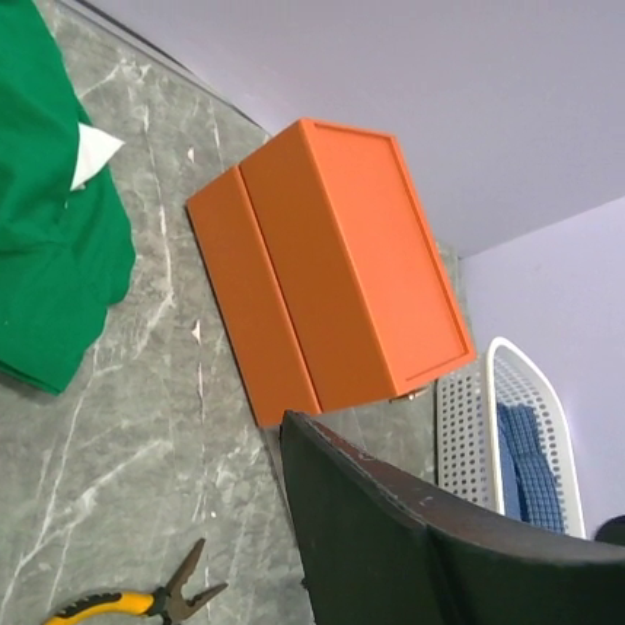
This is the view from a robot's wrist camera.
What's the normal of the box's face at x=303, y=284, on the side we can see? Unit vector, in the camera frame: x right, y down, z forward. (-0.55, 0.10, -0.83)
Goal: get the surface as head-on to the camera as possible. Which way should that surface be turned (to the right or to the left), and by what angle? Turn it 34 deg to the right.
